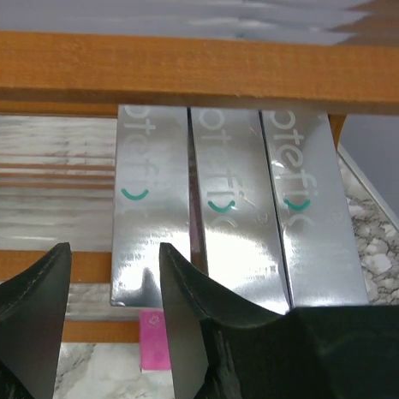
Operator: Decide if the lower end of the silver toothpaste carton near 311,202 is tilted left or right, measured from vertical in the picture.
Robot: Right.
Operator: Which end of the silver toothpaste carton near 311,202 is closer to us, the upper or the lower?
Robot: The lower end.
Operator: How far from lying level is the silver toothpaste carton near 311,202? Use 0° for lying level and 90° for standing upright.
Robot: 0°.
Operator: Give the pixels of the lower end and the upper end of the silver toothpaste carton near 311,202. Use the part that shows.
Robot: 329,305 and 293,103
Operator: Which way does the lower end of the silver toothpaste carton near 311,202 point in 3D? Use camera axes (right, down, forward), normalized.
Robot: [0.06, 0.94, -0.34]
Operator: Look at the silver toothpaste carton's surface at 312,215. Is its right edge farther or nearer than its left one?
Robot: Farther.
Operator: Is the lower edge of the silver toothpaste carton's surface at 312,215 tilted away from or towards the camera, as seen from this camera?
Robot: Towards the camera.
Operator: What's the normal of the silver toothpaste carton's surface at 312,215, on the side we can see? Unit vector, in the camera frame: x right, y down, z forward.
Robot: [0.23, -0.35, -0.91]
